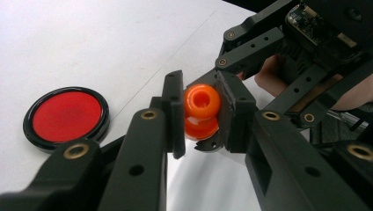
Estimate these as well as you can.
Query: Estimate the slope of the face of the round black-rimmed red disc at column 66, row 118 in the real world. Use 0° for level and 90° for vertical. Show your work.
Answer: Normal (right, down, forward): x=0.19, y=-0.61, z=-0.77
Up: x=0.18, y=-0.62, z=-0.76
Result: 1°
